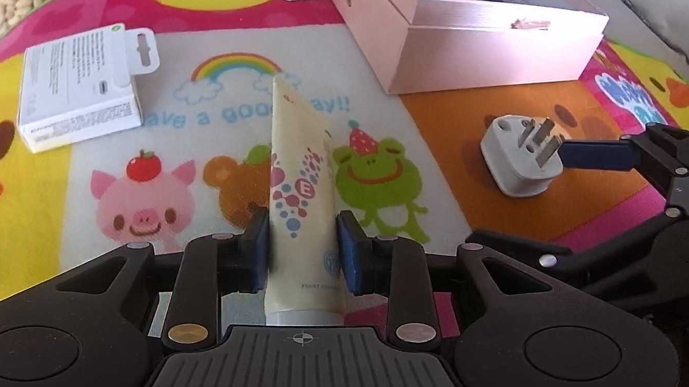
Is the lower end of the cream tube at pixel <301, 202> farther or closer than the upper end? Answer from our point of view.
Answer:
closer
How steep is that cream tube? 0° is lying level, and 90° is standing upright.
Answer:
4 deg
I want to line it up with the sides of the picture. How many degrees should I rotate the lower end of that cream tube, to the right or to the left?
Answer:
turn it to the left by 2 deg
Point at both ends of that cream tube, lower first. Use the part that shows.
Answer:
<306, 326> and <297, 77>
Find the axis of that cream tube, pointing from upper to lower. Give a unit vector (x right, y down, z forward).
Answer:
[0.10, 0.80, -0.59]
